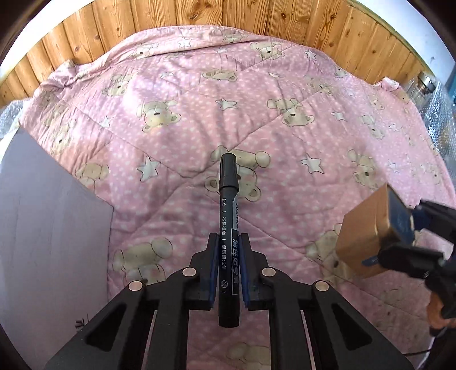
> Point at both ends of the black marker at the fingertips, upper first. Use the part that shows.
x=228, y=153 and x=228, y=327
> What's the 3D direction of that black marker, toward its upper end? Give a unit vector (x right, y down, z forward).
[0.00, -0.90, 0.44]
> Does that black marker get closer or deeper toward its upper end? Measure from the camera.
Deeper
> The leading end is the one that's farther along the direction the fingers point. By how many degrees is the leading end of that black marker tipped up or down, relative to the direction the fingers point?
Up by 51 degrees
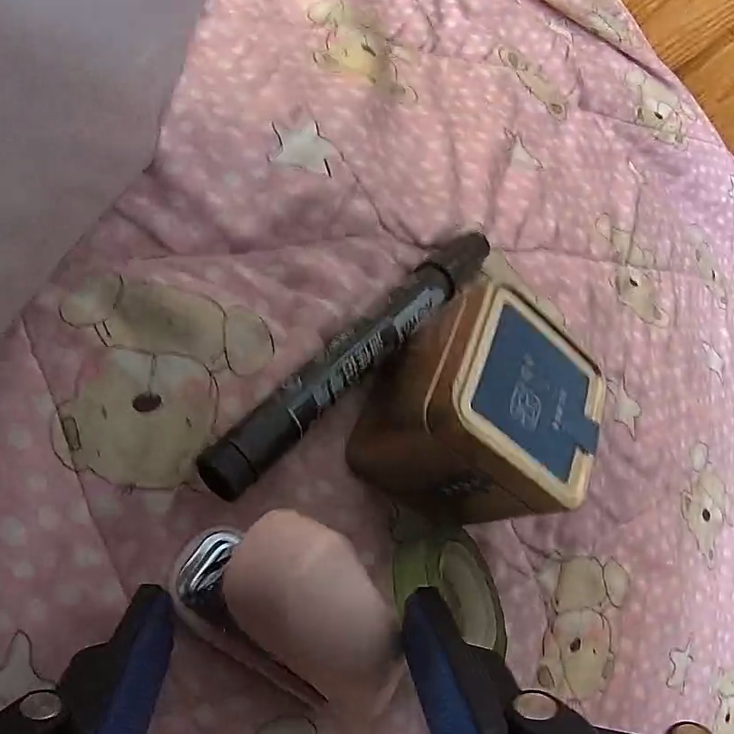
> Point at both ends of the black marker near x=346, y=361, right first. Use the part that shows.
x=484, y=236 and x=208, y=488
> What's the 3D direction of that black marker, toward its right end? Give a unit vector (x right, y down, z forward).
[0.57, -0.54, 0.62]
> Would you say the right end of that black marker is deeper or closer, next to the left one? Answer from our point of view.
Deeper
